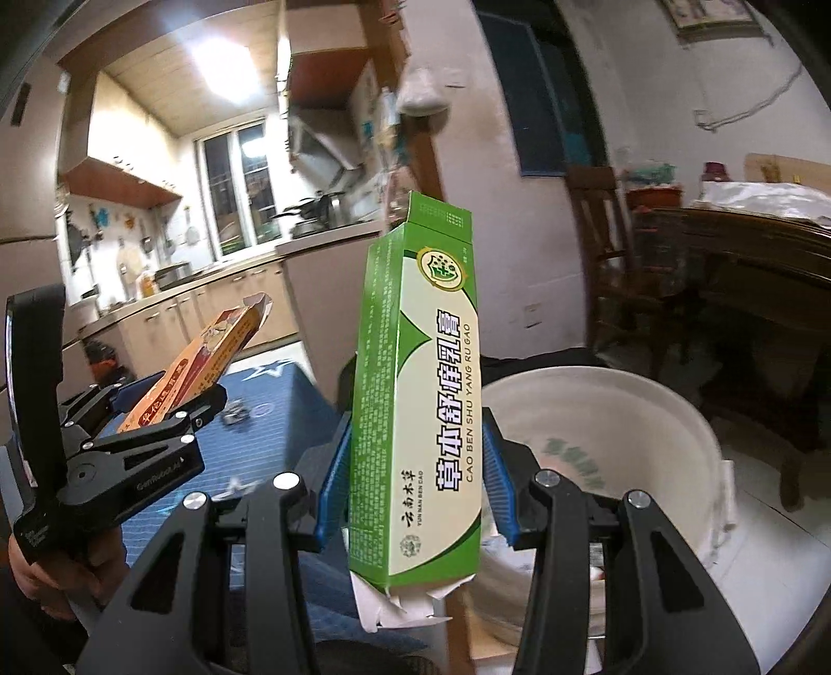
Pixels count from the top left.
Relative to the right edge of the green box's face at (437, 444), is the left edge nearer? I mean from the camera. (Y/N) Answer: Y
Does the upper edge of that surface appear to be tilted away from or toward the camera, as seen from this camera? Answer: Away
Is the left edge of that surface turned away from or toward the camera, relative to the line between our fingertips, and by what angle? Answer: Toward by 25 degrees
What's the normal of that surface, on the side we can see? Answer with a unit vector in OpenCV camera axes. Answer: [0.41, -0.41, -0.81]
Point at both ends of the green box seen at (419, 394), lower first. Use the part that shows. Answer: (413, 592) and (425, 192)
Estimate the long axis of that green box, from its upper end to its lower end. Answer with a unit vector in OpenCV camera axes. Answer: [-0.04, 0.89, -0.45]
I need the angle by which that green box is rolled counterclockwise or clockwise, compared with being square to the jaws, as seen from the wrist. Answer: Clockwise by 2 degrees
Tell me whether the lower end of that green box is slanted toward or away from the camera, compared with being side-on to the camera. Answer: Toward
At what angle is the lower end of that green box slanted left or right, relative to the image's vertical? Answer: Left by 2 degrees
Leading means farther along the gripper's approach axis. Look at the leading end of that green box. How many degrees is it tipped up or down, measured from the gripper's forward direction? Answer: Up by 49 degrees
